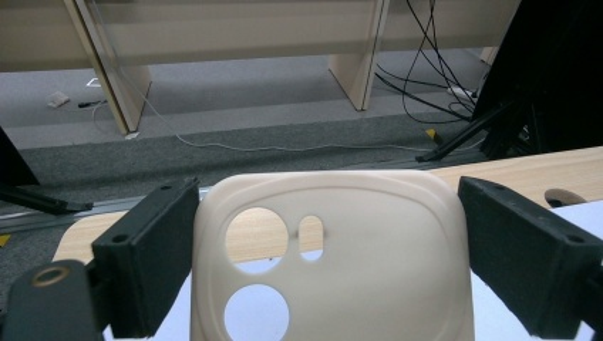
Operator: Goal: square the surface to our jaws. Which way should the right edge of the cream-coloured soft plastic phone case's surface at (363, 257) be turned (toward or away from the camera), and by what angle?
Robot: 0 degrees
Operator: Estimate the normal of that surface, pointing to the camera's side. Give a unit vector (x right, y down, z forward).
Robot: (-0.01, -0.01, -1.00)
